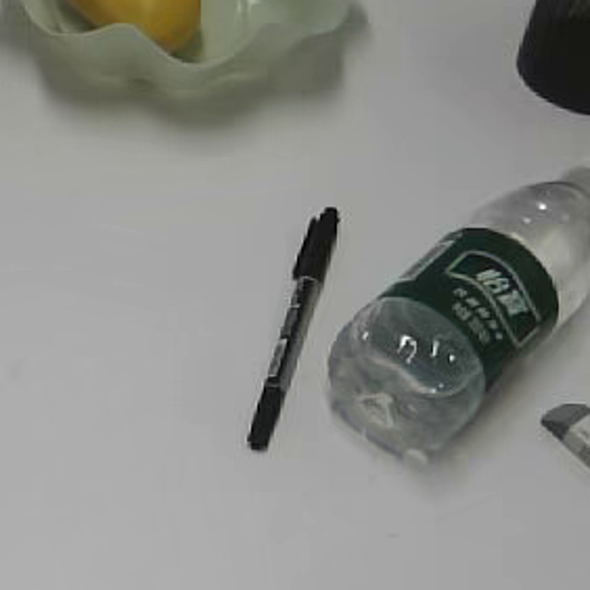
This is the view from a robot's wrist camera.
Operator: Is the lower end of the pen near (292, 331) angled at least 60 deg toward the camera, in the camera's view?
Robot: no
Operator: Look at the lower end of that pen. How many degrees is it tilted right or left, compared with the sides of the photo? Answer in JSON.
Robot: {"direction": "left", "degrees": 17}
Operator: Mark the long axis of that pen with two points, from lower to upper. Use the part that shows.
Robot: (256, 450) and (330, 207)
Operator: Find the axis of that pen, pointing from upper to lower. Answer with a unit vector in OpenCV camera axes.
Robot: x=-0.21, y=0.71, z=-0.68
